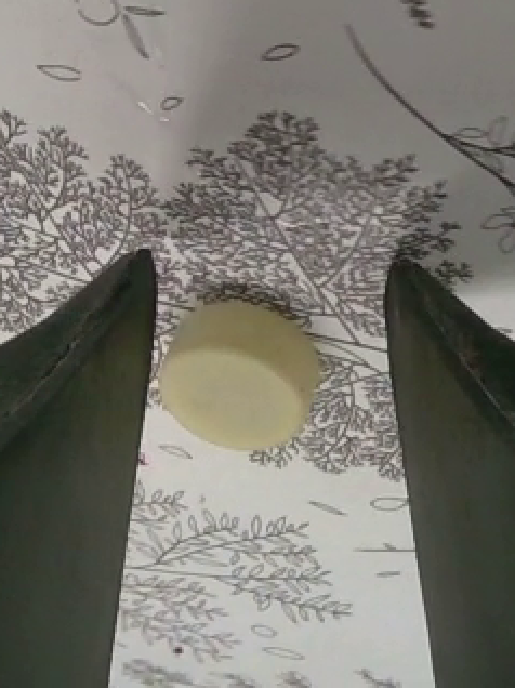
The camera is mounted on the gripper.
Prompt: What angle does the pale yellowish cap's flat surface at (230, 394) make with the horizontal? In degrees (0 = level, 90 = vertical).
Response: 4 deg

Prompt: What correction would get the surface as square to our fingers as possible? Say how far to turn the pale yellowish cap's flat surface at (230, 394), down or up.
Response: turn it 19 deg down

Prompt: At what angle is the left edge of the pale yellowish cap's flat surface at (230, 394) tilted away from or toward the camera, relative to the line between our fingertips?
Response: 13 deg away from the camera

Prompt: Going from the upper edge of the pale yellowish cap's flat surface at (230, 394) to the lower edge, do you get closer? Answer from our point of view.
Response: no

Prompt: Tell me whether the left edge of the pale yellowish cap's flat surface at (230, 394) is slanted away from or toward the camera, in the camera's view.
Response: away from the camera

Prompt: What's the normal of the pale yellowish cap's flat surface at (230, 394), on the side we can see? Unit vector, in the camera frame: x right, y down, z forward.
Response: [-0.25, 0.66, -0.71]

